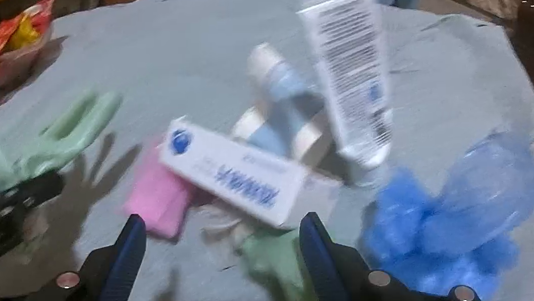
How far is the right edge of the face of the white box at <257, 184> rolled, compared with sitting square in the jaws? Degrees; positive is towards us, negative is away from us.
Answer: 37
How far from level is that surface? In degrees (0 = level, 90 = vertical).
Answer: 35°.
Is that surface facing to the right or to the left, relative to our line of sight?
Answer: To the left.
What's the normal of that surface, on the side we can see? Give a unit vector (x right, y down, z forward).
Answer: [-0.49, -0.20, -0.85]
